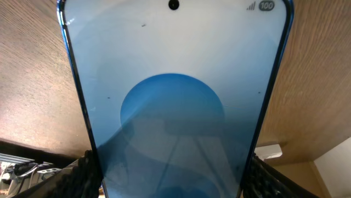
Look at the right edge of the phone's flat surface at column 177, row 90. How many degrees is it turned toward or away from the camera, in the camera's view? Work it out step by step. Normal (right, down, forward): (-0.02, 0.45, -0.89)
Result: 0 deg
